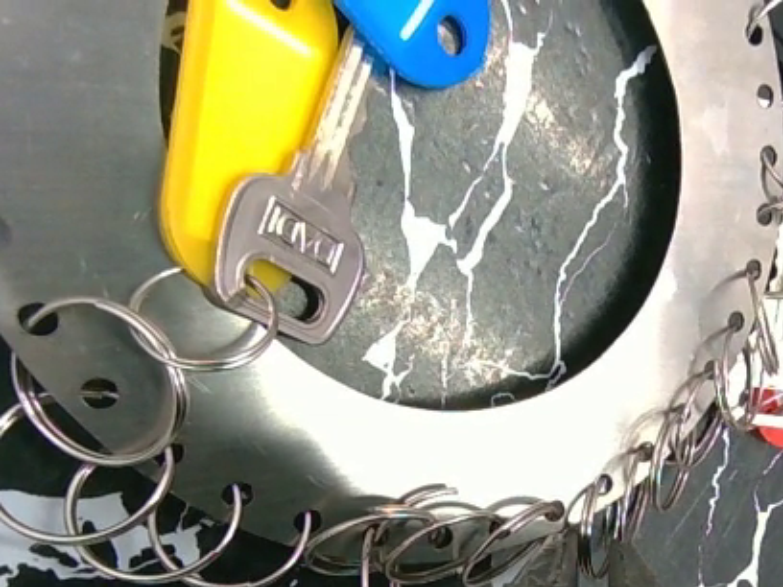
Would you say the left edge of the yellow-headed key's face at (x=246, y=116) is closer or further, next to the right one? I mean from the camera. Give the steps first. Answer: Normal (right, down, forward): [0.48, 0.08, -0.87]
Result: closer
